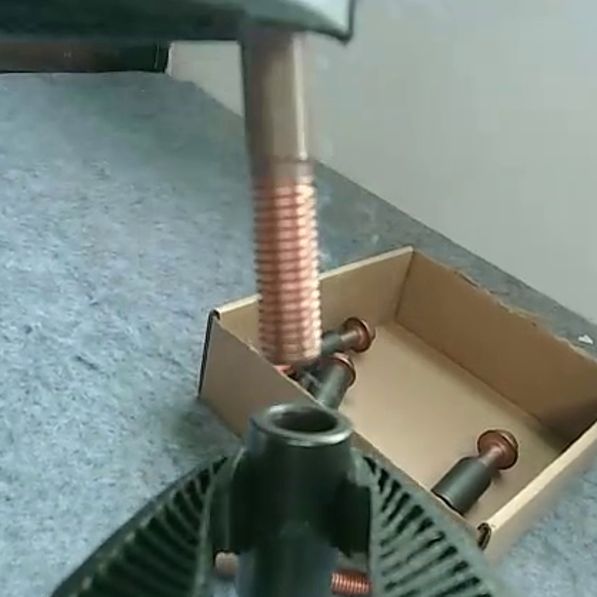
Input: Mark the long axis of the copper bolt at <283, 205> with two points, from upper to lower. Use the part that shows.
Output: <275, 25> and <290, 365>
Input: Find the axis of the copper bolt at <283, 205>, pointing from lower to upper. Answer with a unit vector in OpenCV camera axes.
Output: [-0.04, -0.99, -0.16]
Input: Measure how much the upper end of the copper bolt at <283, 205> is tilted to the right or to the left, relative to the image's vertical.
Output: 3° left
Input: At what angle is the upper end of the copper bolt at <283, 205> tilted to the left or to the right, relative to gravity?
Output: 15° left
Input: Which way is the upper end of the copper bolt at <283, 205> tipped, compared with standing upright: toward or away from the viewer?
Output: Away
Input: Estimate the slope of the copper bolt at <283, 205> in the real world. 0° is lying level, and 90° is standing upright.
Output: 64°
